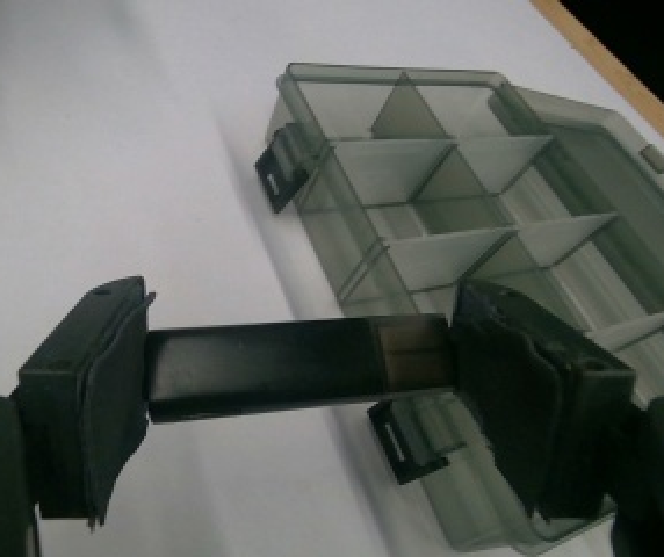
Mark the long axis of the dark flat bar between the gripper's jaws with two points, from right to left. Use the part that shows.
[453, 353] and [146, 378]

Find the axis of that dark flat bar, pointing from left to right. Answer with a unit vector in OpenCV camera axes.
[0.97, -0.06, 0.23]

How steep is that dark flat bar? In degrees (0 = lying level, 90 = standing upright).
13°.

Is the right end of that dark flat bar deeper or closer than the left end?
Deeper.

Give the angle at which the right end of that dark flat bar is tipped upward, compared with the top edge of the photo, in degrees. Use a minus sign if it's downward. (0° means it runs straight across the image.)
5

